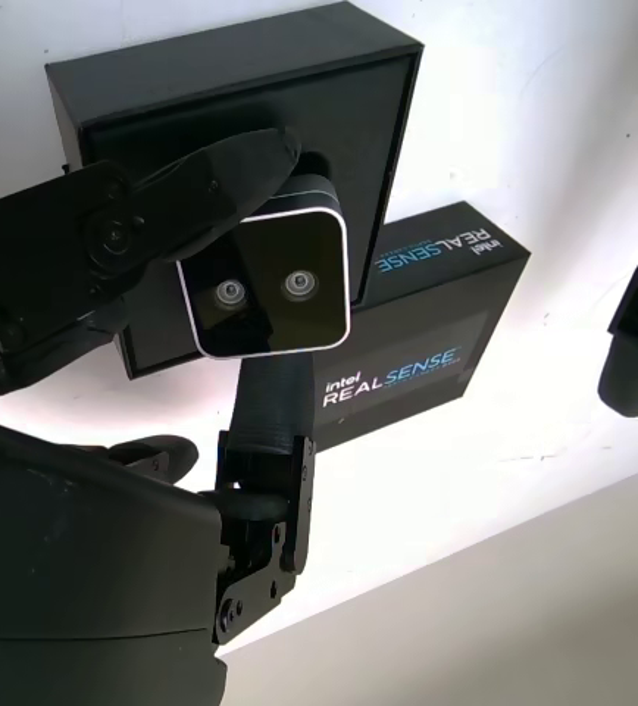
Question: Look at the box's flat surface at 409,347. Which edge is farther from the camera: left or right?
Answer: Right

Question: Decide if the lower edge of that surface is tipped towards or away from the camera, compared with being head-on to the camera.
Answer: Away

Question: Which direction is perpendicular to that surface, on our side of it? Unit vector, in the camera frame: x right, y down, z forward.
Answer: x=0.49, y=0.69, z=-0.54

